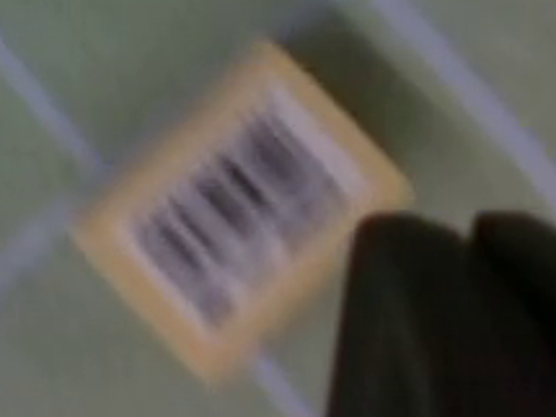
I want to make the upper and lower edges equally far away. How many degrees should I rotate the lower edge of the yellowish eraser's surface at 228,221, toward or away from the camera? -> Turn it toward the camera by 7°
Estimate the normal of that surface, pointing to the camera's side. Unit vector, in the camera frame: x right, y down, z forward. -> x=0.12, y=0.11, z=-0.99
